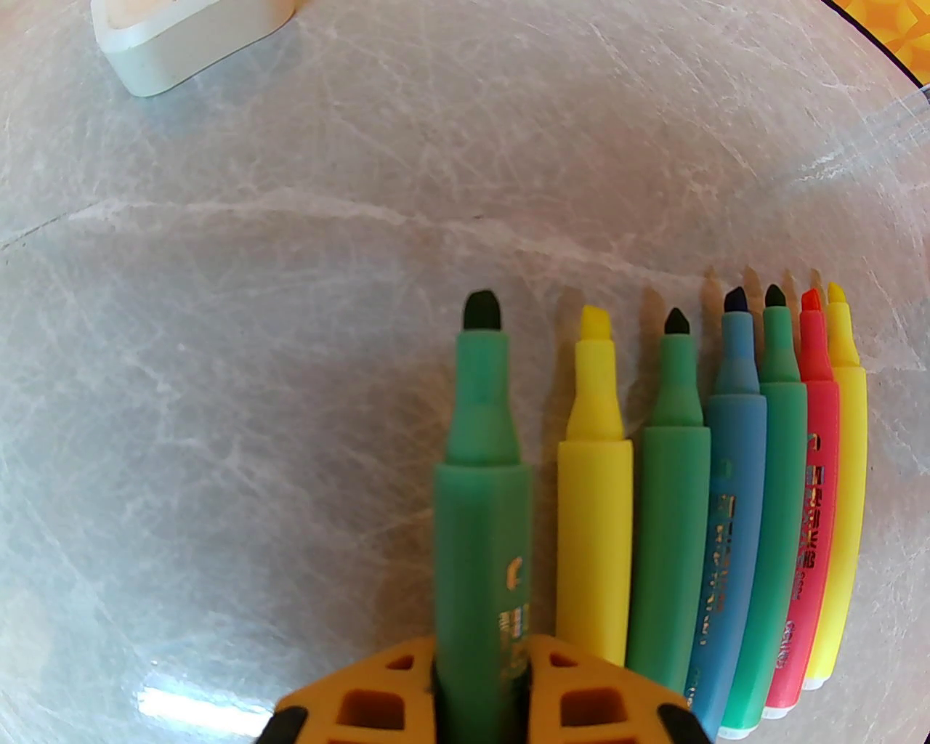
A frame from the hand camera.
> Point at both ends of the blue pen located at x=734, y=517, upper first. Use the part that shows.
x=731, y=287 and x=693, y=738
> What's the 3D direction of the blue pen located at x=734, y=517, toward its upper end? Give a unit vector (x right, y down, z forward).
[0.05, -0.99, 0.16]
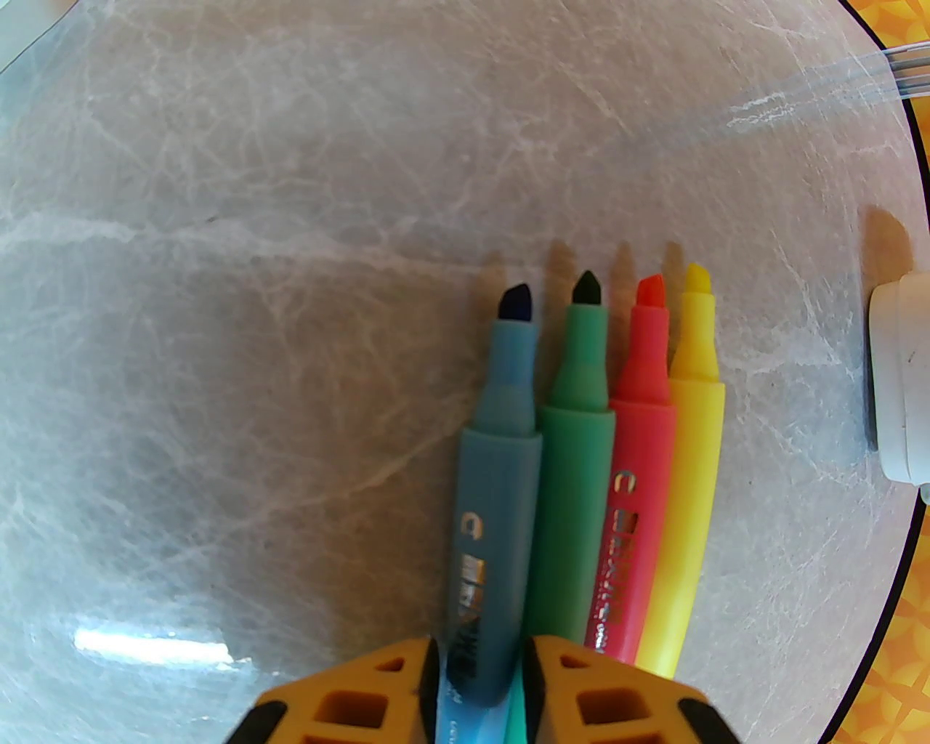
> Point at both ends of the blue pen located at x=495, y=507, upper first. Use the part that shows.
x=514, y=283 and x=471, y=725
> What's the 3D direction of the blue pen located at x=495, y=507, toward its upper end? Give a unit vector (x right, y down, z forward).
[0.08, -1.00, 0.03]
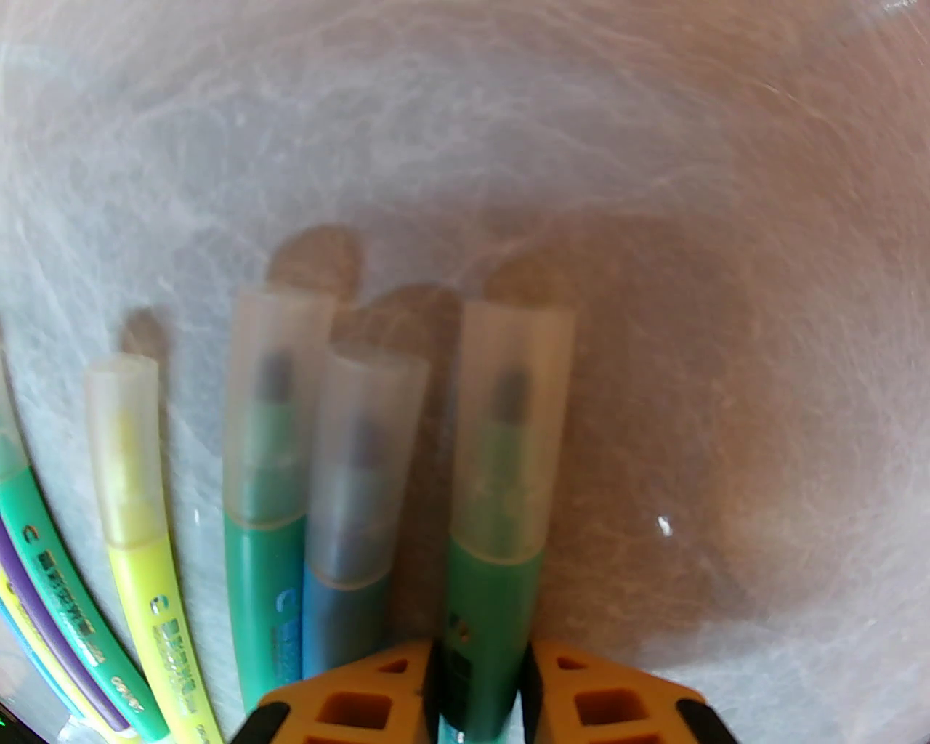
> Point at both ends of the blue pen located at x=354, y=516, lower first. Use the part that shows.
x=337, y=681 and x=382, y=348
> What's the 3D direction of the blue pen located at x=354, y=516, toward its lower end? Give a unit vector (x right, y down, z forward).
[-0.20, 0.97, 0.12]
